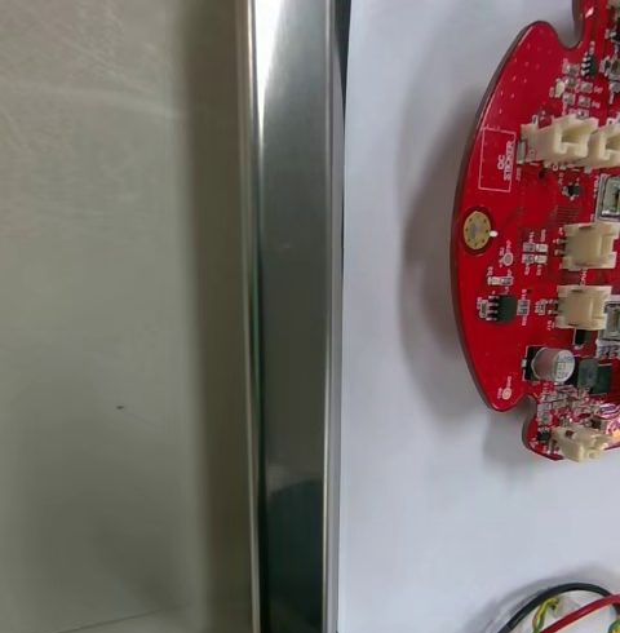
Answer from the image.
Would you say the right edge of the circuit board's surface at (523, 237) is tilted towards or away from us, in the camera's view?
away from us
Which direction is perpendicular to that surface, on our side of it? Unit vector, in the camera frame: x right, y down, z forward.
(0.32, 0.05, -0.95)
